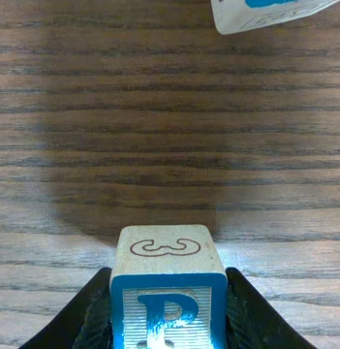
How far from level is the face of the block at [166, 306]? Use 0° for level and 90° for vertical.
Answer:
5°
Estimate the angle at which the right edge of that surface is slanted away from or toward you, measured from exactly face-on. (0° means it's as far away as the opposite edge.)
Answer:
4° away
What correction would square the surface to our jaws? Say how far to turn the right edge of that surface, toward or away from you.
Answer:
turn it 3° toward me
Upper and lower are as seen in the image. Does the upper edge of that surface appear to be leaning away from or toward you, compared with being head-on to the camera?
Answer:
toward
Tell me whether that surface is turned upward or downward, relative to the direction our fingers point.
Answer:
up
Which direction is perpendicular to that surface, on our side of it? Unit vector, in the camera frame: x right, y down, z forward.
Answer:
x=0.07, y=0.16, z=-0.98
